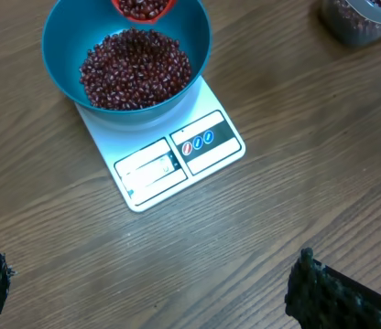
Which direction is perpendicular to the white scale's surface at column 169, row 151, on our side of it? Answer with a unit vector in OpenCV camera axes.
x=0.15, y=-0.18, z=-0.97

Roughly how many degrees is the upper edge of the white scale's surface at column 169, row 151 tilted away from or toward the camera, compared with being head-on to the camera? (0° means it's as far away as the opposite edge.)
13 degrees away

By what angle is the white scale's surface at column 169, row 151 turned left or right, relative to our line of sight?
5 degrees right

